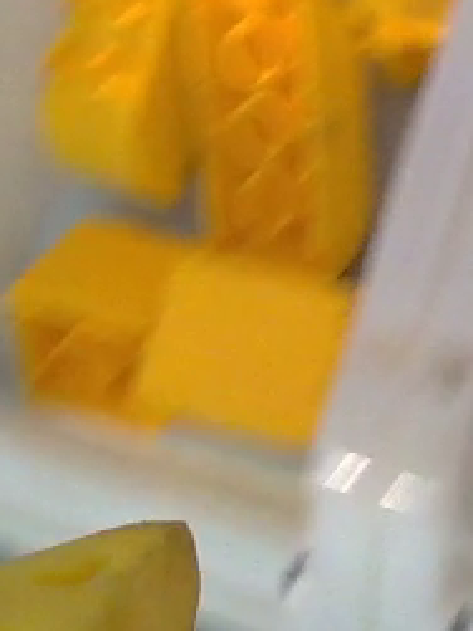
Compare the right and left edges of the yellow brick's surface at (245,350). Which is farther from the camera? left
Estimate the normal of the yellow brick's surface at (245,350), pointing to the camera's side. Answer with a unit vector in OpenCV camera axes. x=-0.34, y=-0.07, z=-0.94
